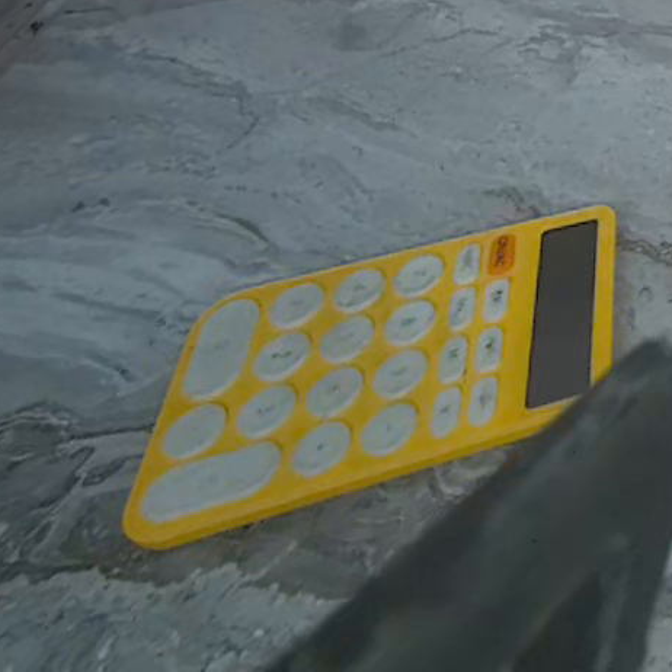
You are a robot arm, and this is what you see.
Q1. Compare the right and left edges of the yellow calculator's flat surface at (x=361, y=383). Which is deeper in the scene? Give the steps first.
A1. Normal (right, down, forward): (-0.33, -0.55, -0.77)
Result: Left.

